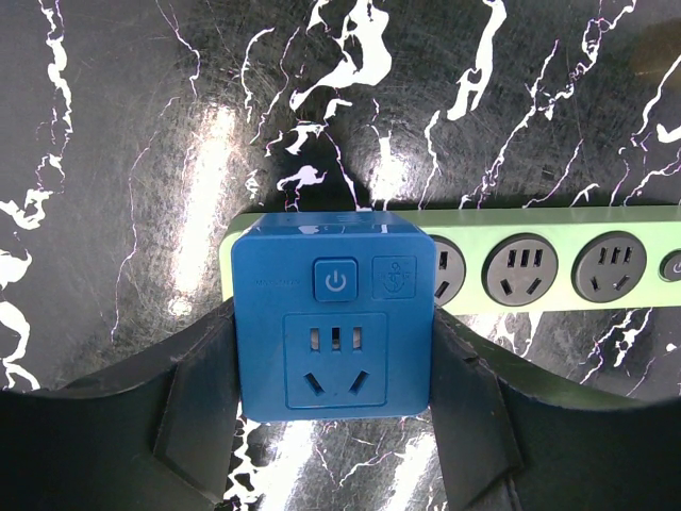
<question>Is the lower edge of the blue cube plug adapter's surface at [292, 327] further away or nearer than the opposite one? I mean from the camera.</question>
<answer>further away</answer>
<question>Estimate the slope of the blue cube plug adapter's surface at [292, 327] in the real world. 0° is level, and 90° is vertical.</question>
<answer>10°</answer>
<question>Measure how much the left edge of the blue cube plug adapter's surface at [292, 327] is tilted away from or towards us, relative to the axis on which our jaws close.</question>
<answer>2° towards</answer>
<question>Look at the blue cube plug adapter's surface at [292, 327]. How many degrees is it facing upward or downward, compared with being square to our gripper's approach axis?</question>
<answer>39° up</answer>
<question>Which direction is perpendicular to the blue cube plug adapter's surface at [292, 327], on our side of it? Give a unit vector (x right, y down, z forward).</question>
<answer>(0.04, 0.18, -0.98)</answer>
